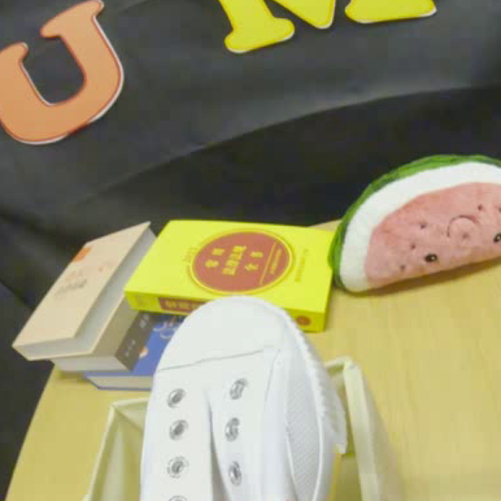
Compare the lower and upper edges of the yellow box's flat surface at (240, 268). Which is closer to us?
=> lower
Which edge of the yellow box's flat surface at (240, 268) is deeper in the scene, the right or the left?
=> left
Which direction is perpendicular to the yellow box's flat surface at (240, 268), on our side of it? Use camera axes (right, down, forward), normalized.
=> [-0.09, -0.75, -0.66]
